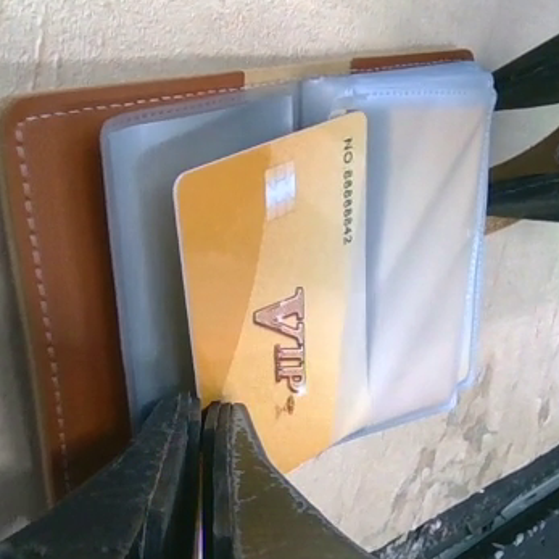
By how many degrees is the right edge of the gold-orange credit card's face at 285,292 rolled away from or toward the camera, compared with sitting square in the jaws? 39 degrees away from the camera
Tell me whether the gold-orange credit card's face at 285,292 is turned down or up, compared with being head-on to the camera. down
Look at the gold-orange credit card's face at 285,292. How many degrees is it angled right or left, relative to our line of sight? 45 degrees right
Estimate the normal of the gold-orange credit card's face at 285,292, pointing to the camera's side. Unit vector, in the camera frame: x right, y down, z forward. (0.67, 0.24, -0.70)
